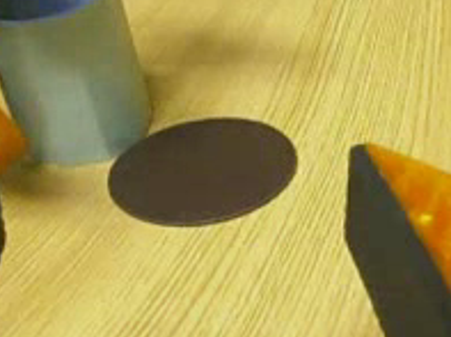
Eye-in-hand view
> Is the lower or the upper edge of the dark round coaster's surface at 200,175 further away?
upper
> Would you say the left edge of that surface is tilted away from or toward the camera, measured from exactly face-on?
away
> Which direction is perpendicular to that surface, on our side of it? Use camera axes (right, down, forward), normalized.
(-0.20, -0.76, -0.62)
